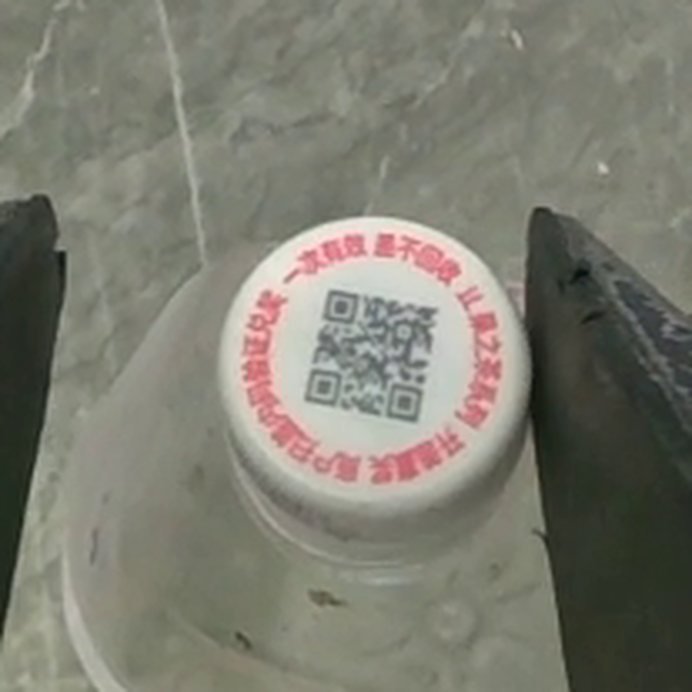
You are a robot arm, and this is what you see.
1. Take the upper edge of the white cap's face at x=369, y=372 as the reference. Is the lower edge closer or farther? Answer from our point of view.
Closer
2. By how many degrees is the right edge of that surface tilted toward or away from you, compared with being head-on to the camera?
0 degrees
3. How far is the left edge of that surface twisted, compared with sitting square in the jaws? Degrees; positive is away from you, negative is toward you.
1
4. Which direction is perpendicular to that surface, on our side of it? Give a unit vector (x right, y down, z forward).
[-0.01, -0.26, -0.97]
